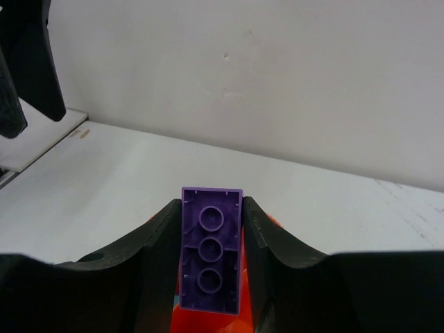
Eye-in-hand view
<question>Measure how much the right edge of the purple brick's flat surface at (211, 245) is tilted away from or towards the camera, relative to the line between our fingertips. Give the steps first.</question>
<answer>Normal (right, down, forward): (-0.11, -0.19, -0.97)
Line between the fingertips: (1.00, -0.01, -0.01)
Result: 6° towards the camera</answer>
